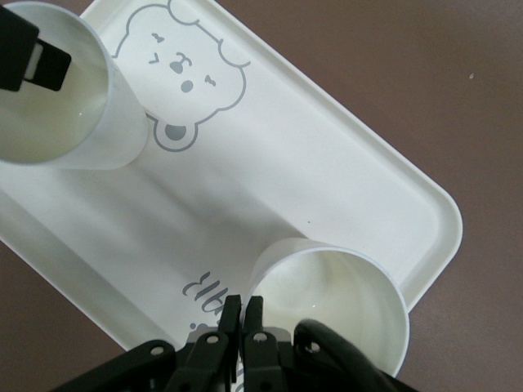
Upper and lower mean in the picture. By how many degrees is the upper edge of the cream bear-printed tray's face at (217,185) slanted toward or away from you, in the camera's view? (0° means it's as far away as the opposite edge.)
7 degrees away
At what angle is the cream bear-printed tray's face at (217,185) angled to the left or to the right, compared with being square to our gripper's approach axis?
0 degrees
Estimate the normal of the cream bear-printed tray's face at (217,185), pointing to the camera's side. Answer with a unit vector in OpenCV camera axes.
x=0.01, y=-0.08, z=-1.00
